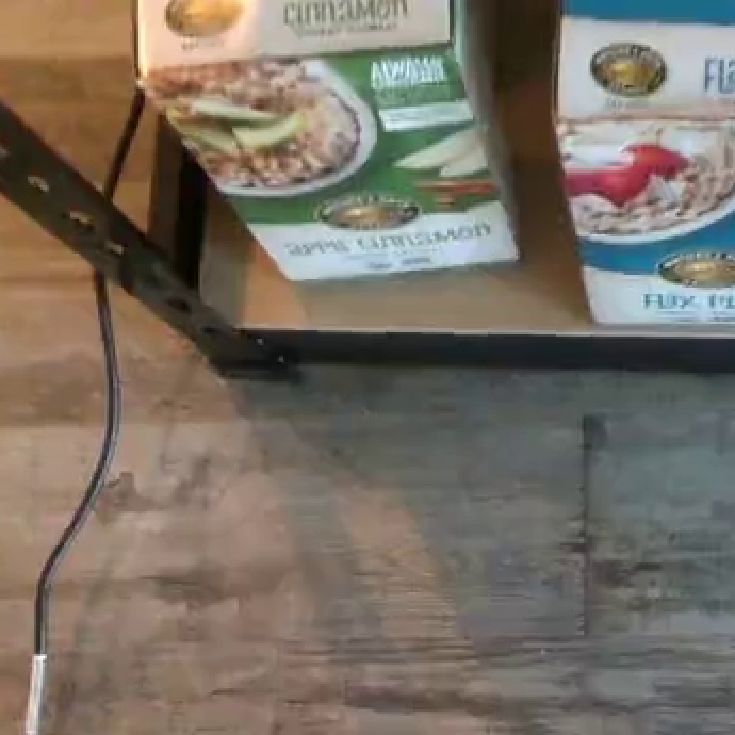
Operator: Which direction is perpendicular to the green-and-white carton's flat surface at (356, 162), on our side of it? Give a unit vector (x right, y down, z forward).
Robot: [0.03, 0.94, -0.35]
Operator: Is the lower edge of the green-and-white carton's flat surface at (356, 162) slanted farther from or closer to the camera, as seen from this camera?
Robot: Farther from the camera.
